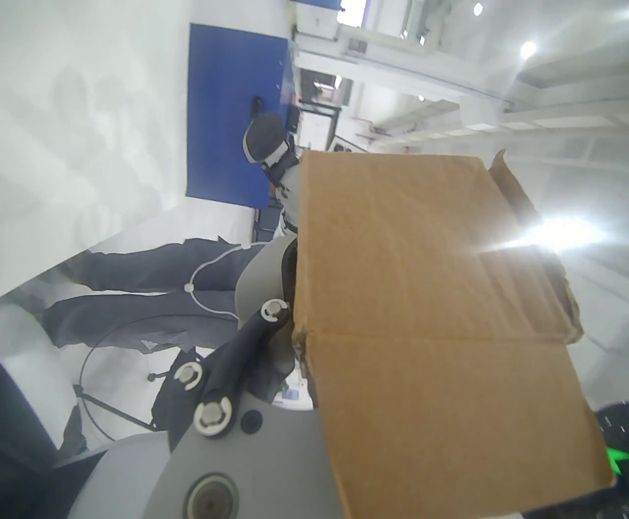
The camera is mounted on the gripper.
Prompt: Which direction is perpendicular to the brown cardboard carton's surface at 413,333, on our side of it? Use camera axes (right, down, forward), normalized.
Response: x=0.07, y=-0.51, z=-0.86

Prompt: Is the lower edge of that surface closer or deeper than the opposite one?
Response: Closer

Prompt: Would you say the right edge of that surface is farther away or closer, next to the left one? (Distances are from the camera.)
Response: Farther away

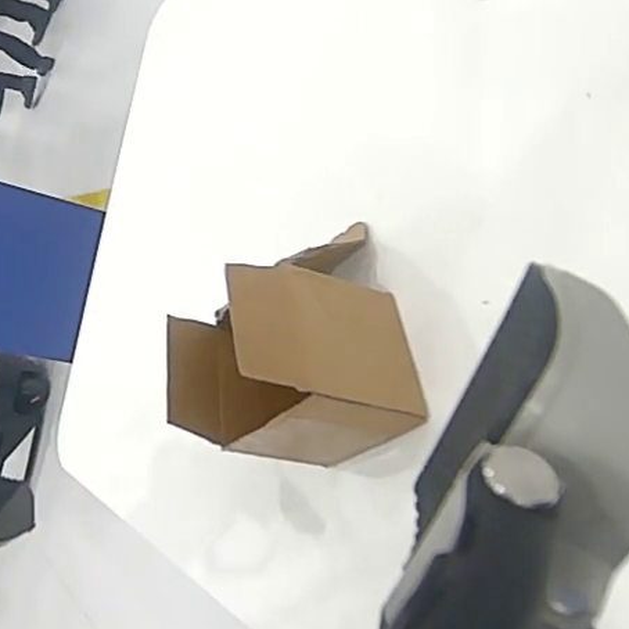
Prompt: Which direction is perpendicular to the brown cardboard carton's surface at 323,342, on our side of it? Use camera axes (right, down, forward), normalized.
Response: x=0.56, y=-0.49, z=-0.67

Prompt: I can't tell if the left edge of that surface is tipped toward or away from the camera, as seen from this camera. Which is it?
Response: Toward

